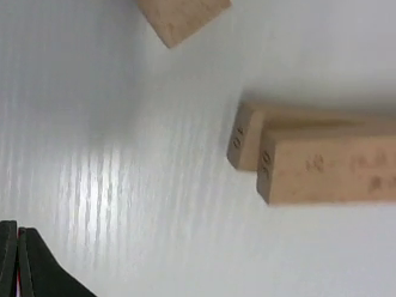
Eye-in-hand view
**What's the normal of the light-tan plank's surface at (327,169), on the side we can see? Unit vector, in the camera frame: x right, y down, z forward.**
(0.24, 0.32, -0.92)

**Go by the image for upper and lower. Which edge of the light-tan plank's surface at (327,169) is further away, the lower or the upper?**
Lower.

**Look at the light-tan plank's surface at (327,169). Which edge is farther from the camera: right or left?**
Right.

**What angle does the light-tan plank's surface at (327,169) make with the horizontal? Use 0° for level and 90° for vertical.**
2 degrees.

